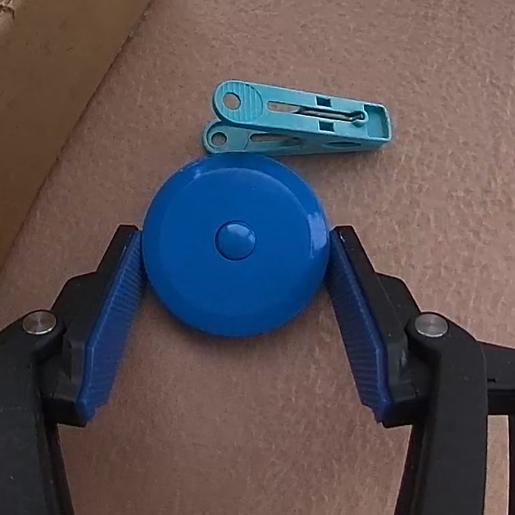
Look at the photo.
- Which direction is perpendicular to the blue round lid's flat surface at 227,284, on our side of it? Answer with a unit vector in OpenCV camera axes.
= x=0.01, y=-0.03, z=-1.00
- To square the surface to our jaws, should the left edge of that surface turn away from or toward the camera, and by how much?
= turn it toward the camera by 3 degrees
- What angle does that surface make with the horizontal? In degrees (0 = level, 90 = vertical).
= 5 degrees
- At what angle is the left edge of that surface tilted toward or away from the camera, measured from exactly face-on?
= away by 3 degrees
